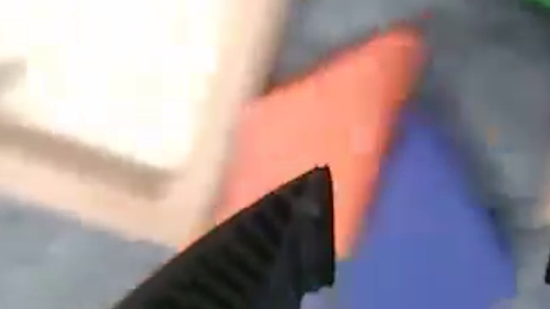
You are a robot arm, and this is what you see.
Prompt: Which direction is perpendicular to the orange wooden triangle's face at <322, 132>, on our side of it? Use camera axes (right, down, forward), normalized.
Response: [-0.20, 0.38, -0.90]

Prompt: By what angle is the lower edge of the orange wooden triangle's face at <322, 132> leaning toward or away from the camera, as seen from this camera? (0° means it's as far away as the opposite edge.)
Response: 21 degrees away.

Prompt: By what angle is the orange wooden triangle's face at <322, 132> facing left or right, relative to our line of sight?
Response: 9 degrees left.

